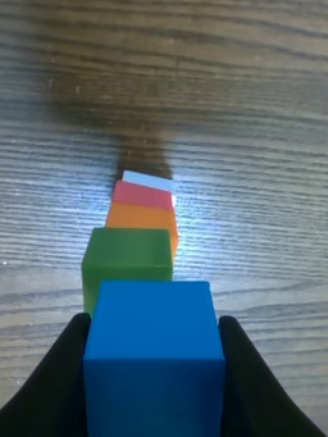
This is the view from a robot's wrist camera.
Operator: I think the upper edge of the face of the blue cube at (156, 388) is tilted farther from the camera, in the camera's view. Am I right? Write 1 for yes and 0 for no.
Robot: 0
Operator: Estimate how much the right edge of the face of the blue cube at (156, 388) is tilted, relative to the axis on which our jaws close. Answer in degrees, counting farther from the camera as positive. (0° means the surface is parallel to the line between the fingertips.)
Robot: 2
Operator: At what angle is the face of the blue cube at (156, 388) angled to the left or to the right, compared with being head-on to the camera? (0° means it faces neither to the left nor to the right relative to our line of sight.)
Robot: 2° right
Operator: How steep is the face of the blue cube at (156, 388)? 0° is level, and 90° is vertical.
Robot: 3°
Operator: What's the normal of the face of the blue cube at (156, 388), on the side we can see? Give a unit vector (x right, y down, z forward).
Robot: x=0.05, y=0.29, z=-0.95
